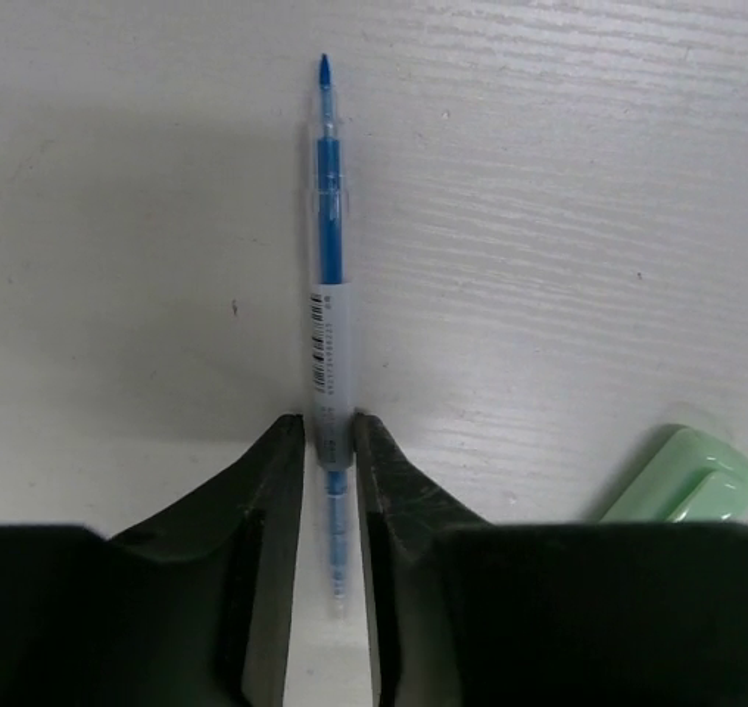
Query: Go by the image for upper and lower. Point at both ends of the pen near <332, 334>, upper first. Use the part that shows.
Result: <325, 55> and <338, 601>
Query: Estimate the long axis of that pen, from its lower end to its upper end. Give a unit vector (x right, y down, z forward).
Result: [0.01, -0.93, -0.37]
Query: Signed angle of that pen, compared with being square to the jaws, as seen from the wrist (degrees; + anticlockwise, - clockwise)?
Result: 0
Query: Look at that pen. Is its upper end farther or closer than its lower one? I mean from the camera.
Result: closer
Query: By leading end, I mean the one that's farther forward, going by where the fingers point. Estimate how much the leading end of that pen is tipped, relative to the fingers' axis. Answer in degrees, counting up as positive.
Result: 62
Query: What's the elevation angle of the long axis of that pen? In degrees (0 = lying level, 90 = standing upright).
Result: 0 degrees
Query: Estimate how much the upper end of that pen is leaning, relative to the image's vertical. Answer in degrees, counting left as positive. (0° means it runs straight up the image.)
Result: 1
